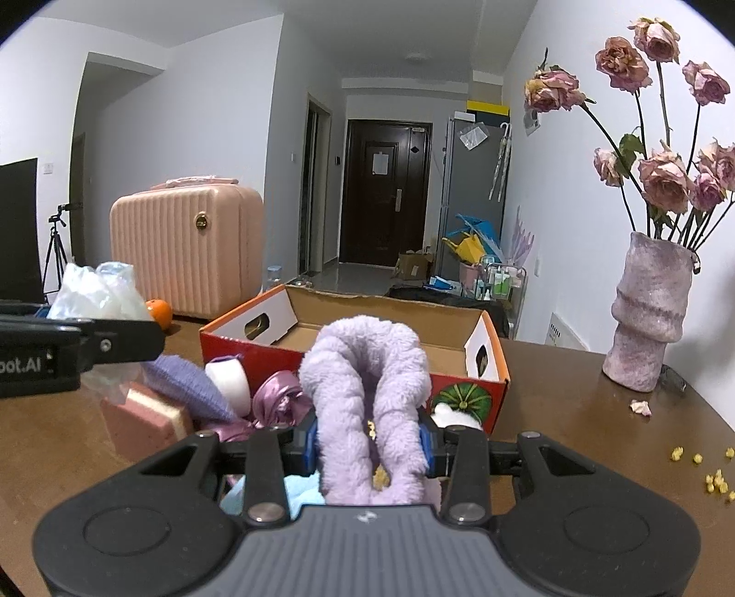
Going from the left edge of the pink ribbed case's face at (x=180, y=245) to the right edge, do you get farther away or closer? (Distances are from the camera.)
closer
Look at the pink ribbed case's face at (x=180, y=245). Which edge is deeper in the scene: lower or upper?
the lower edge
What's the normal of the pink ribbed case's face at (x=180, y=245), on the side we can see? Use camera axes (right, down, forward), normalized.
x=-0.16, y=0.27, z=-0.95
